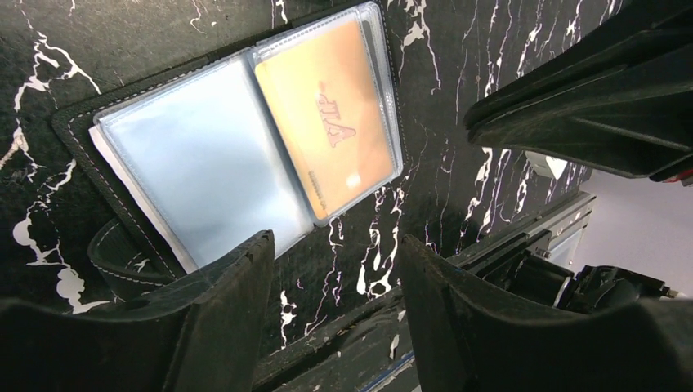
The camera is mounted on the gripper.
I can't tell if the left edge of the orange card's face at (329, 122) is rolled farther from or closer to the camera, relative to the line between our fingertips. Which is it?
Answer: closer to the camera
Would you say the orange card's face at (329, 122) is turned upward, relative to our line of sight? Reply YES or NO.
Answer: NO
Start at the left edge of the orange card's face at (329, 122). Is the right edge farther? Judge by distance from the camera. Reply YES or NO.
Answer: YES
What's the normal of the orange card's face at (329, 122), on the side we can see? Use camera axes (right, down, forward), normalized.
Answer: [0.57, 0.36, -0.73]
